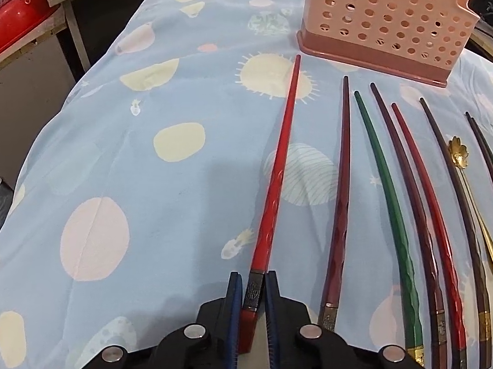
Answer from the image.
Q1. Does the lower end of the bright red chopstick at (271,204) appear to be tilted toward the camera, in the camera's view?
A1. Yes.

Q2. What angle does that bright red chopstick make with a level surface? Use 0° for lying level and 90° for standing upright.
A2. 1°.

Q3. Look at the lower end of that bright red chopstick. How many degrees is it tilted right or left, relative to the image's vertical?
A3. Left by 11°.

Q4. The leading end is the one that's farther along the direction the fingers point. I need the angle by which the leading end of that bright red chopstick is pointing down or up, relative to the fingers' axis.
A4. Up by 45°.

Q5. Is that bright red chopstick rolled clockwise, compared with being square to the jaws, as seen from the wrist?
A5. Yes.

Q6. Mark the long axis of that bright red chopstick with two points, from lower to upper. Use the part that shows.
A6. (240,353) and (299,55)

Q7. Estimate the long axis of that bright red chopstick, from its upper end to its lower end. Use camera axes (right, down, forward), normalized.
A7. [-0.21, 0.80, -0.56]

